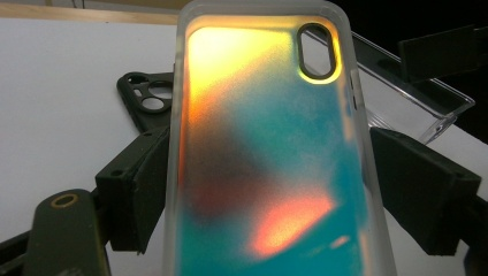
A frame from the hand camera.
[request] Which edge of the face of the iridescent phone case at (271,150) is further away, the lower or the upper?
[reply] The upper edge
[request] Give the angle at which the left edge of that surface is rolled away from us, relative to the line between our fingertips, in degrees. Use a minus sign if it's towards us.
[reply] 0
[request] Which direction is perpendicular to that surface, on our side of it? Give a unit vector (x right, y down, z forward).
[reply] [-0.01, -0.23, -0.97]
